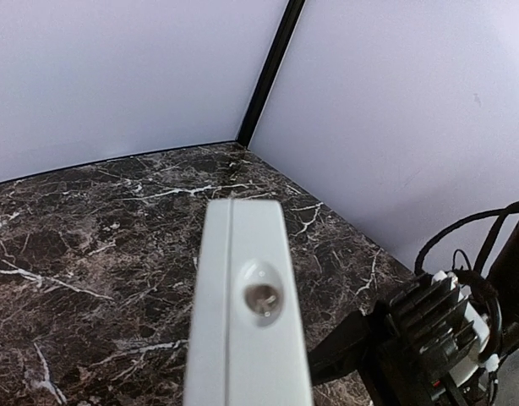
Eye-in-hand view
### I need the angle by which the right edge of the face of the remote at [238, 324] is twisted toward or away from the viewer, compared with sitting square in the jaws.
0 degrees.

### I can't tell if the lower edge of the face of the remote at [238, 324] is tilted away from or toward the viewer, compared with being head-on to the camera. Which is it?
Toward.

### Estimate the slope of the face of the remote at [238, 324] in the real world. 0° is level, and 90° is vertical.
24 degrees.

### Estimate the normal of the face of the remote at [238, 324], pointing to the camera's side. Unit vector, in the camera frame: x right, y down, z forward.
[0.03, -0.68, -0.74]

